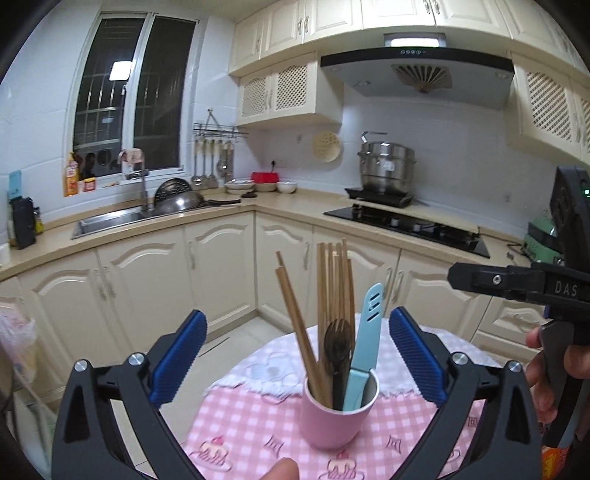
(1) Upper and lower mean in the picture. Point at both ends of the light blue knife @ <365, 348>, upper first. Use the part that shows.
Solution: <376, 282> and <349, 412>
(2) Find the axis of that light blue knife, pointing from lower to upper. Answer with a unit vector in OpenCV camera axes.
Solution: (0.17, -0.96, 0.21)
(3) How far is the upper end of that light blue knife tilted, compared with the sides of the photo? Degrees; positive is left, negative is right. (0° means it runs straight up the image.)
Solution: -12
